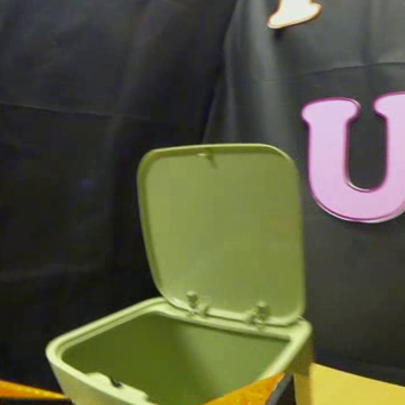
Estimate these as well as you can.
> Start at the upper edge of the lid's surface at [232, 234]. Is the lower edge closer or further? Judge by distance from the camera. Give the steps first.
Normal (right, down, forward): x=-0.55, y=0.24, z=-0.80
Result: Further
